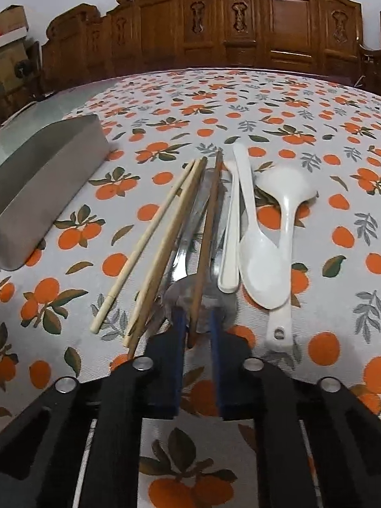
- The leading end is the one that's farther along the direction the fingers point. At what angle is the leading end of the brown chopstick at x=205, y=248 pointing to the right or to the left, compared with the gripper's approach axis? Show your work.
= Ends: upper x=220, y=149; lower x=189, y=347
Axis, lower to upper (right, down, forward): x=0.16, y=-0.76, z=0.62
Fingers: x=0.02, y=-0.26, z=0.97
Result: 10° right
